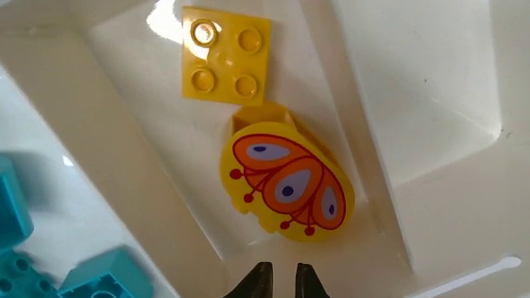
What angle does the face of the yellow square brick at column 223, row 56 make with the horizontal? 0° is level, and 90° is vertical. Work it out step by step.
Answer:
Normal (right, down, forward): x=0.03, y=0.30, z=-0.95
Up: x=0.04, y=0.29, z=-0.96
Result: 1°.
